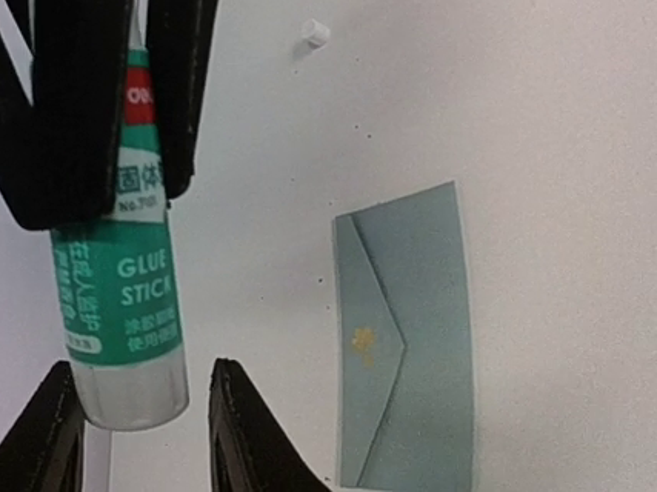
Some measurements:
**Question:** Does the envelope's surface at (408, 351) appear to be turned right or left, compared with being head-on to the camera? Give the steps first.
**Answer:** Normal (right, down, forward): (-0.62, -0.10, -0.78)
Result: left

